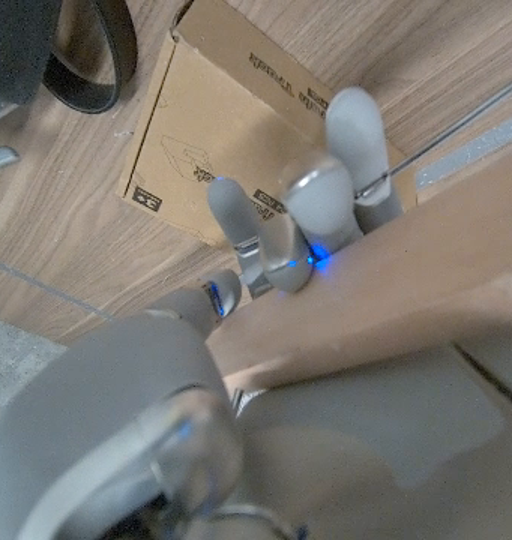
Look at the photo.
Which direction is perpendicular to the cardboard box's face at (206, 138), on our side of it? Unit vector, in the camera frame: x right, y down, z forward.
[-0.18, 0.79, -0.58]
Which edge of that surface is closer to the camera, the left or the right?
Right
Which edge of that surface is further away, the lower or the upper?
Lower
